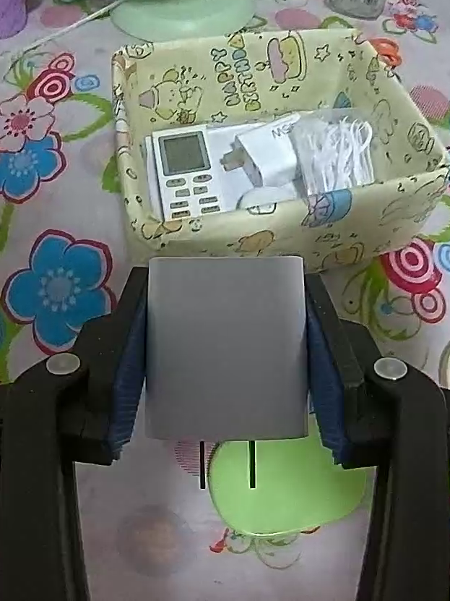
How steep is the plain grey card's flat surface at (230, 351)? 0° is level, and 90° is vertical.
16 deg.
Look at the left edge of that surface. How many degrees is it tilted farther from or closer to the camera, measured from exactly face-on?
0 deg.
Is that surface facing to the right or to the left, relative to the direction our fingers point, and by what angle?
3 deg to the left.
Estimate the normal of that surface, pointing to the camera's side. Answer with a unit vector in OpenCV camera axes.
(-0.01, -0.12, -0.99)
